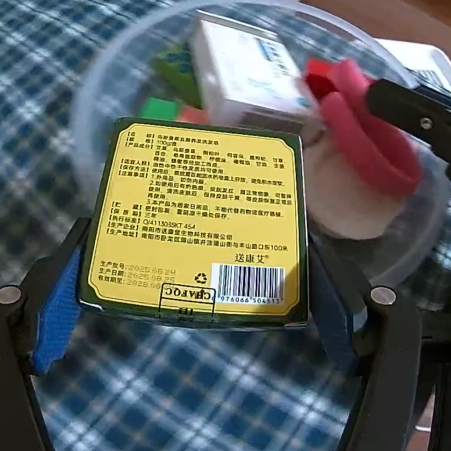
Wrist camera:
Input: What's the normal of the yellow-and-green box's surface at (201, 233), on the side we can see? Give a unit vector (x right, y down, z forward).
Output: [0.13, -0.34, -0.93]
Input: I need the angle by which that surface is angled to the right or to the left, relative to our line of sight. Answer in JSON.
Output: {"direction": "right", "degrees": 5}
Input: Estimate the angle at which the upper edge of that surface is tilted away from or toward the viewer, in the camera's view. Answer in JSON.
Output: {"direction": "away", "degrees": 18}
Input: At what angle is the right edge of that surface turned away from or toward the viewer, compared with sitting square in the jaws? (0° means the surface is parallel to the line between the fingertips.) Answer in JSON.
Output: {"direction": "away", "degrees": 3}
